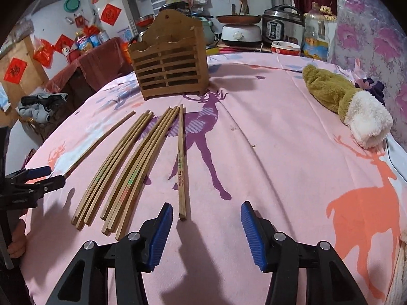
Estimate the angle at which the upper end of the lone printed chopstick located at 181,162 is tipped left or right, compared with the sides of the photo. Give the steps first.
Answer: Ends: upper 181,104; lower 182,220
Result: Left by 1°.
